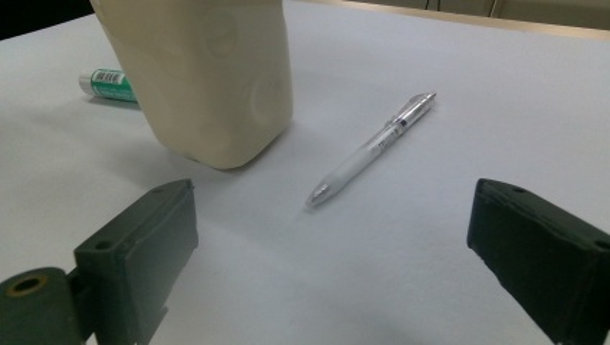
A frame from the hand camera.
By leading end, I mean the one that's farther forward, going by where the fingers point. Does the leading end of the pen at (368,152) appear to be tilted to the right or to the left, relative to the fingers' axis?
To the right.

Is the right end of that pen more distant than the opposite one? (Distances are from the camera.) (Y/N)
Y

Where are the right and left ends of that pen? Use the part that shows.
(434,93) and (308,205)

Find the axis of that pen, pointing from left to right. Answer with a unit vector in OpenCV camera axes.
x=0.68, y=-0.55, z=0.49

